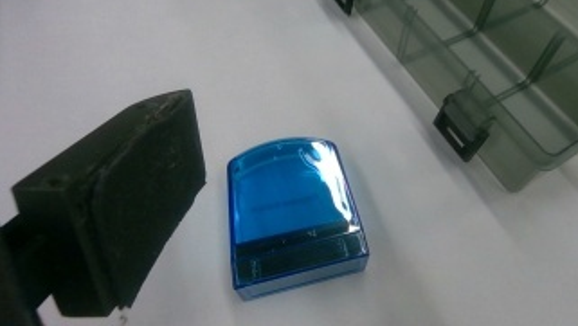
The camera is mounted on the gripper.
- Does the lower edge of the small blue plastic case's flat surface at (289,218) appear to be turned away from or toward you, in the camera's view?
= Toward.
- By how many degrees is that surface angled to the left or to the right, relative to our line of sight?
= Left by 5 deg.
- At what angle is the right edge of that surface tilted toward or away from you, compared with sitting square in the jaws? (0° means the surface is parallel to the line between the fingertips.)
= Away by 4 deg.
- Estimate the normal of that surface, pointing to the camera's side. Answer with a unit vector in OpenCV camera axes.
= (-0.08, -0.48, -0.87)
